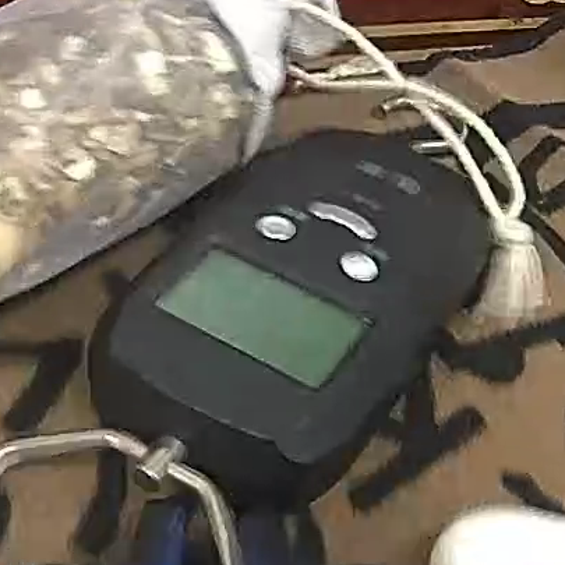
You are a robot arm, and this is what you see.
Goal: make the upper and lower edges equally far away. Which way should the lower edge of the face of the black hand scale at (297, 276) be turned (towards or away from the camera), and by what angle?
Turn it 43° away from the camera
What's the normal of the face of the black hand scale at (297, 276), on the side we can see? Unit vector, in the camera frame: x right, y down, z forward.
[0.21, -0.66, -0.73]
